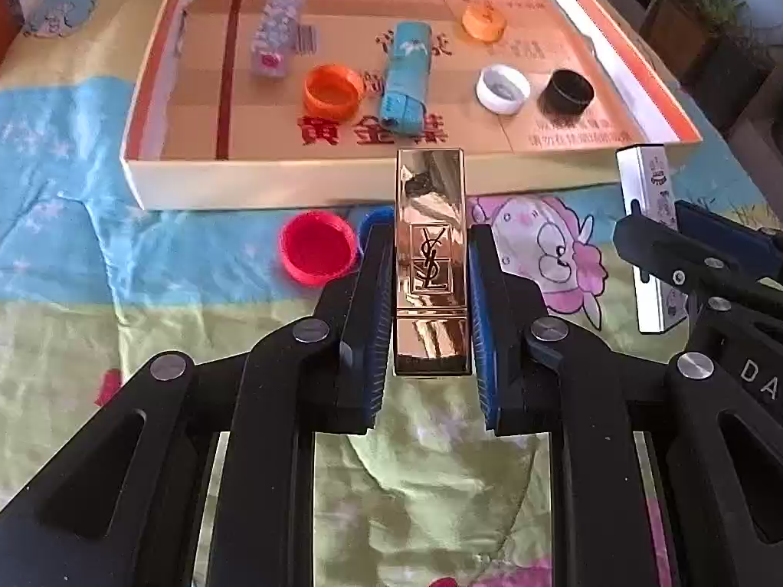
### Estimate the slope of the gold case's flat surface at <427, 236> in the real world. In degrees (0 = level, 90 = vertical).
15°

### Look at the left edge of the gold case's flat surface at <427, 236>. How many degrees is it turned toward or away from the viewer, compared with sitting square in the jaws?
0°

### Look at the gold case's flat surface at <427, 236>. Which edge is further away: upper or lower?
upper

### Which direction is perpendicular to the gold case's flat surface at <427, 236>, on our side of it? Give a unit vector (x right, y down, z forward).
[-0.07, -0.27, -0.96]

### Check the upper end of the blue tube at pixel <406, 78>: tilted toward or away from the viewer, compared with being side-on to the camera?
away

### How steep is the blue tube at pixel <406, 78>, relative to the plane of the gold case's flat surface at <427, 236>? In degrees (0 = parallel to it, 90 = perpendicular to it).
6°

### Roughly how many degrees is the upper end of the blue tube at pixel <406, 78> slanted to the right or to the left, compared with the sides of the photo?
8° right

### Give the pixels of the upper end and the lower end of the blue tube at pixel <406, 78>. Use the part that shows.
<414, 20> and <399, 136>

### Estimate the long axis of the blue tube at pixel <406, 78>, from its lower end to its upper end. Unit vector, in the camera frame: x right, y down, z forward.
[0.10, -0.93, 0.36]

